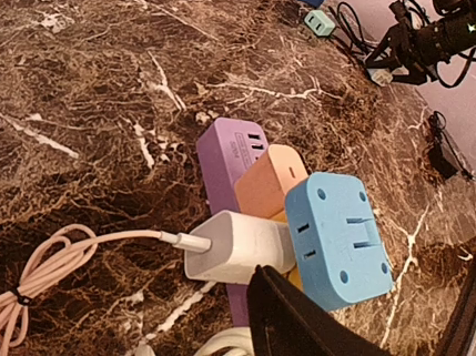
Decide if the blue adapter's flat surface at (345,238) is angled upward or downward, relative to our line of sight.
up
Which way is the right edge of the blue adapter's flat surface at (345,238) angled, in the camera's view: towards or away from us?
away
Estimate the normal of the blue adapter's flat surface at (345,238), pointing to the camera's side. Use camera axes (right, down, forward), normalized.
x=0.59, y=-0.45, z=-0.68
